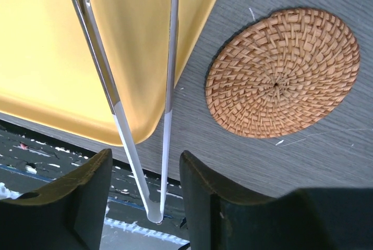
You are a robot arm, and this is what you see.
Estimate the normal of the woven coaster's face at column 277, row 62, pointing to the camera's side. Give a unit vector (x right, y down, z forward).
x=0.04, y=0.62, z=-0.79

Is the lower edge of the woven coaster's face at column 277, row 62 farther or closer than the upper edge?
Farther

